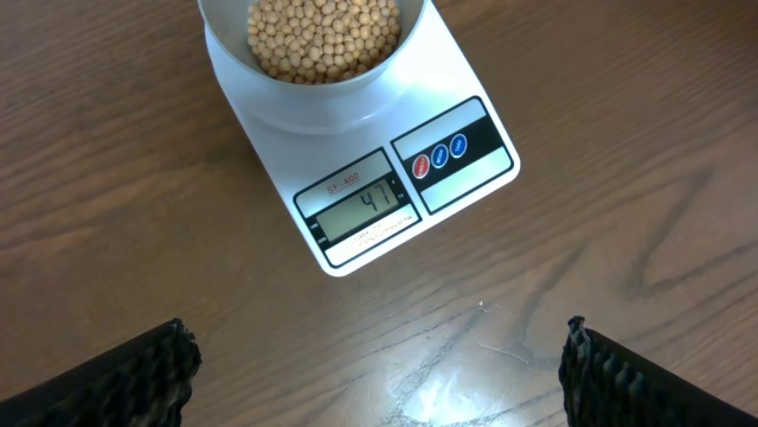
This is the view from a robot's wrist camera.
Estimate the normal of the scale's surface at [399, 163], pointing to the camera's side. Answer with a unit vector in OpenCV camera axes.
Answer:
[0.07, 0.00, -1.00]
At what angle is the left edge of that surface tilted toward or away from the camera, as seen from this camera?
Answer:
Toward the camera by 7°.
